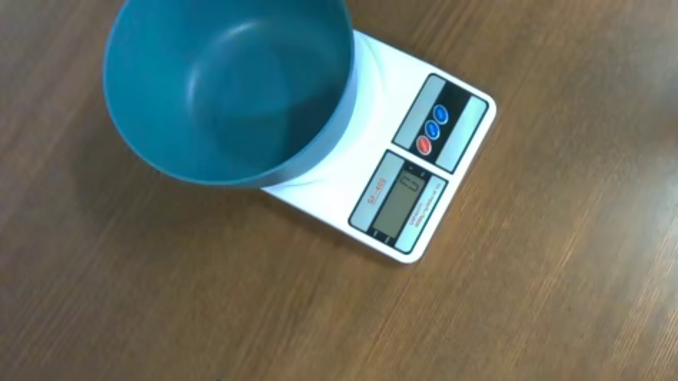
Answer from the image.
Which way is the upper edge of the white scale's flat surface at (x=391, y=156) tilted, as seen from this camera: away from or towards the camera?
Away from the camera.
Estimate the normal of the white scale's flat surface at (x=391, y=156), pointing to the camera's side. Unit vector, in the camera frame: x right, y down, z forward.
x=-0.18, y=-0.23, z=-0.96
